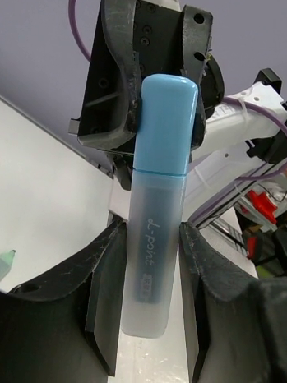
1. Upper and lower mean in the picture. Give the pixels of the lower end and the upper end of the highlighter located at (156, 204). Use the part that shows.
(137, 336) and (174, 76)
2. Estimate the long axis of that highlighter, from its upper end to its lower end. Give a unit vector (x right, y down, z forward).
(-0.13, 0.96, 0.25)
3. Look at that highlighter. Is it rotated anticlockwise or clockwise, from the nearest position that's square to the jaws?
clockwise
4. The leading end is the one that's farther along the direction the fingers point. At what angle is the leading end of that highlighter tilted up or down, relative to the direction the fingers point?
53° up
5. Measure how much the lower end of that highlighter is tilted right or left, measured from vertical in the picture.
8° left
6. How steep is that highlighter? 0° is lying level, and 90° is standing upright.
51°
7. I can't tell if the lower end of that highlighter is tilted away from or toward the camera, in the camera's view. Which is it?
away from the camera
